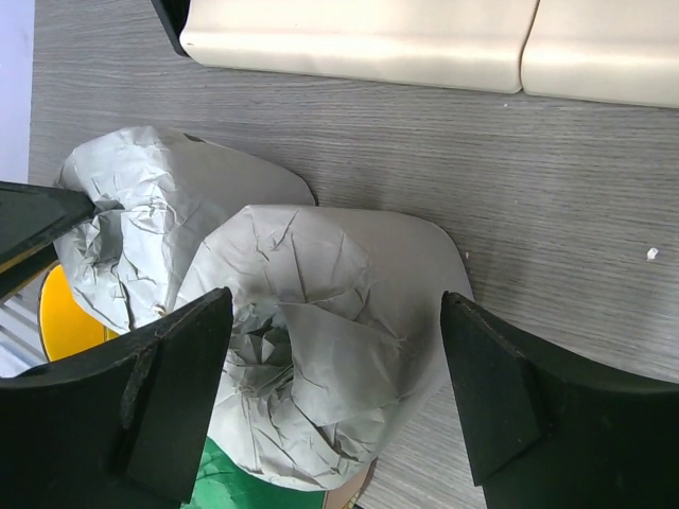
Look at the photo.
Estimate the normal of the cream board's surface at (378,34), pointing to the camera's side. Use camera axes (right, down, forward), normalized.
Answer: x=-0.51, y=0.07, z=-0.86
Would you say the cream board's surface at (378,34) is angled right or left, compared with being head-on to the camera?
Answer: left
